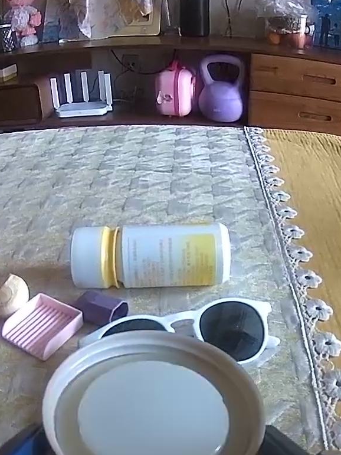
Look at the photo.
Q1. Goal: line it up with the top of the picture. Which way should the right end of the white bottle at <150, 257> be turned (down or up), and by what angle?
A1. turn it down by 2°

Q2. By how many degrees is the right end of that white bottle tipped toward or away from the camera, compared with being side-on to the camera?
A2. toward the camera by 3°

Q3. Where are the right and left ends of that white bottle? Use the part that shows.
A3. <230, 255> and <71, 261>

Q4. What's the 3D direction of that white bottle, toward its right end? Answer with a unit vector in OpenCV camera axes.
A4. (1.00, -0.04, 0.00)

